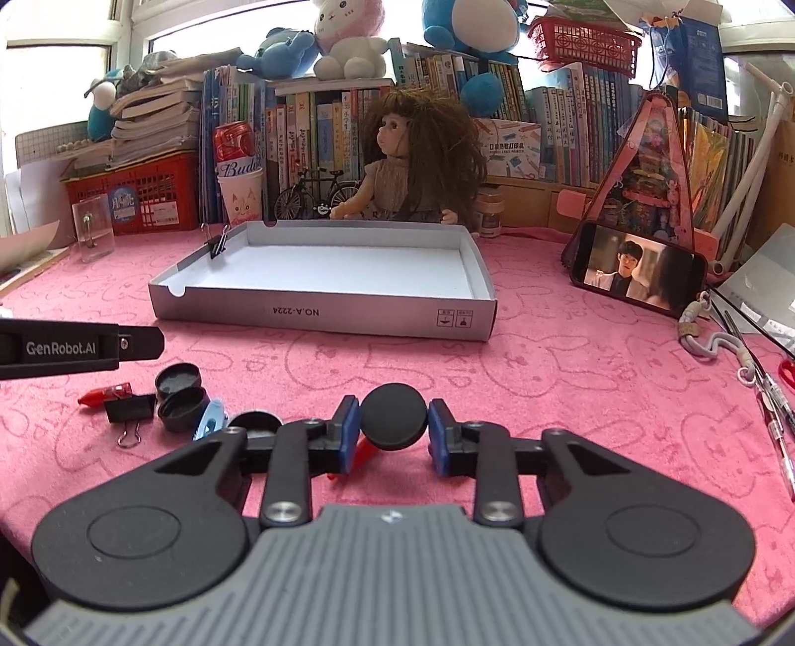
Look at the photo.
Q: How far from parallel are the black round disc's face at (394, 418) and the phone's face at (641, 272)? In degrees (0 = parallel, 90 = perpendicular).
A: 42°
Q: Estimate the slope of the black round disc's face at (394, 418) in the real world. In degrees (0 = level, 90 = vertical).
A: 22°
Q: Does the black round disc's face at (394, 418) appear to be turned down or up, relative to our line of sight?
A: Up
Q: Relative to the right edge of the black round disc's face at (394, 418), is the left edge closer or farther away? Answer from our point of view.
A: Farther away
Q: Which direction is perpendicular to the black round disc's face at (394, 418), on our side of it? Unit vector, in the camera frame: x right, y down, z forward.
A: [-0.13, -0.65, -0.75]
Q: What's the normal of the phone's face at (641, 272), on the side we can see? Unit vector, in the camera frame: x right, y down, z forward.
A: [-0.50, -0.05, -0.87]
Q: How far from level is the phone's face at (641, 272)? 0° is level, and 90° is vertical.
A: 63°
